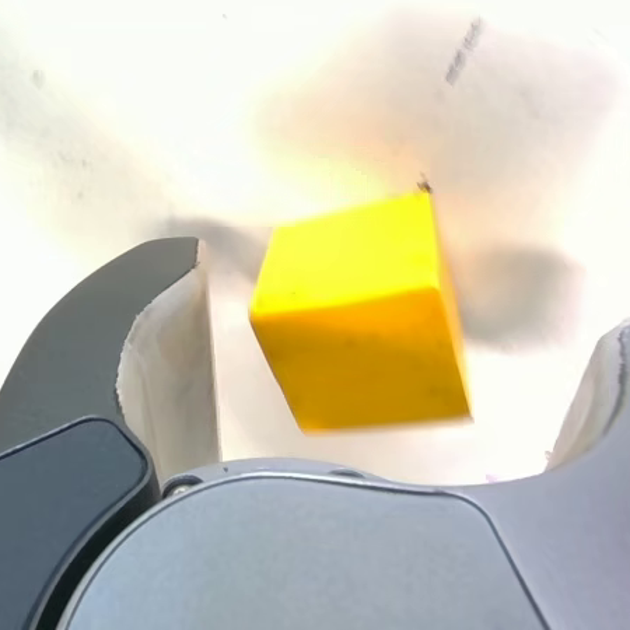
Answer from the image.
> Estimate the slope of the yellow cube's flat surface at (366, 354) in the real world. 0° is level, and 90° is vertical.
3°
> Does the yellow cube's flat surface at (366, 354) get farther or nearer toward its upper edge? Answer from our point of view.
nearer
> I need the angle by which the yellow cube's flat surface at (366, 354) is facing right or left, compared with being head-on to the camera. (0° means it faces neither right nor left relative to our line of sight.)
3° left
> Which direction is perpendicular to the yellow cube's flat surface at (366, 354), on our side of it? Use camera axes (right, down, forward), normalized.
(-0.11, 0.58, -0.80)
